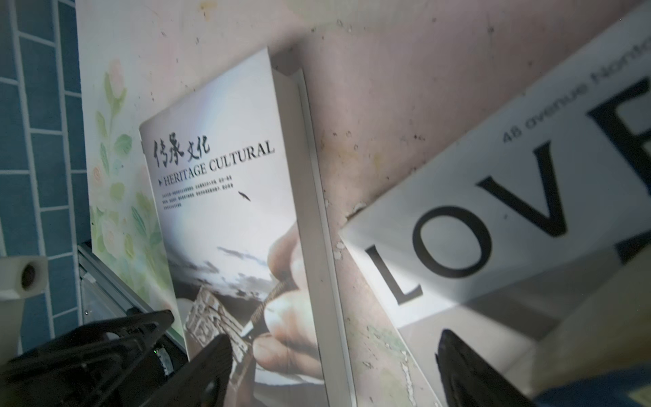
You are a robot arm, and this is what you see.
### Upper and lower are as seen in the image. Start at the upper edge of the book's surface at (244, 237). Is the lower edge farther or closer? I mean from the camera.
farther

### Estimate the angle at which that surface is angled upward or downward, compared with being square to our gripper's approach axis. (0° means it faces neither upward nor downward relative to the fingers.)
17° up

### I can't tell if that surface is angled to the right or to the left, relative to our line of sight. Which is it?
left

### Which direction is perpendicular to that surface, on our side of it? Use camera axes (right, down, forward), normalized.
x=-0.48, y=0.12, z=-0.87

